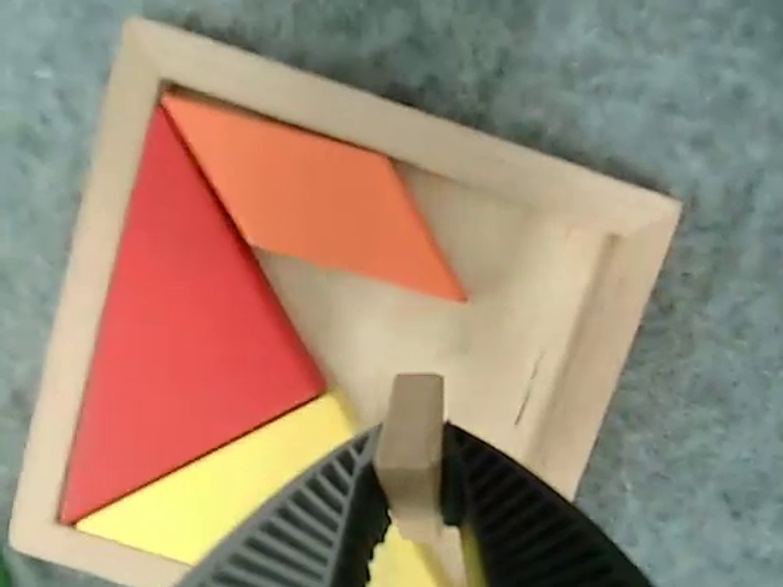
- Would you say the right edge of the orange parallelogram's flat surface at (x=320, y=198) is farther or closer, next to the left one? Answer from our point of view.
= closer
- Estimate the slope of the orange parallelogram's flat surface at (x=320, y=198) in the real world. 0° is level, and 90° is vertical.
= 1 degree
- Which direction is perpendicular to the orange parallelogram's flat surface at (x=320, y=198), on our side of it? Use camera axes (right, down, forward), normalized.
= x=-0.12, y=0.08, z=-0.99
